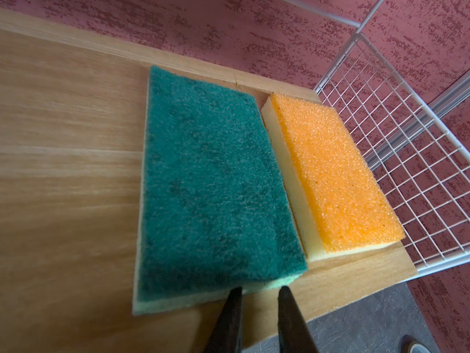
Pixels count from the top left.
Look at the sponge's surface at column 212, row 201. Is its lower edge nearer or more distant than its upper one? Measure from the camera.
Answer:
nearer
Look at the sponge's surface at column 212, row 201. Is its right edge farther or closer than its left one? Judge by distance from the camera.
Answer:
farther
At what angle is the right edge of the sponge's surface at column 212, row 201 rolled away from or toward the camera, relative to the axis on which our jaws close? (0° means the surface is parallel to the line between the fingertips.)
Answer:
25° away
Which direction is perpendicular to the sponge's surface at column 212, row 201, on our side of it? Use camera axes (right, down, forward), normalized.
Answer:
x=0.35, y=-0.55, z=-0.76
